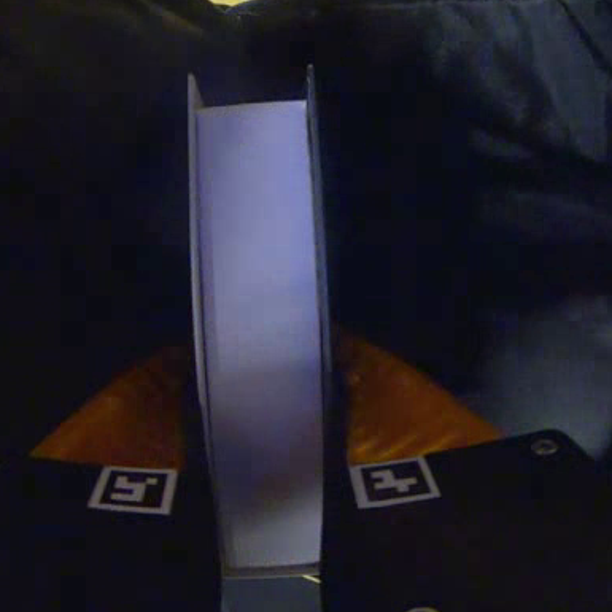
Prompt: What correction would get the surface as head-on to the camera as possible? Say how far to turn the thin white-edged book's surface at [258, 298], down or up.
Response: turn it 4° up

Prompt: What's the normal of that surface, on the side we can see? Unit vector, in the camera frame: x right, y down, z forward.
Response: [0.10, 0.09, -0.99]

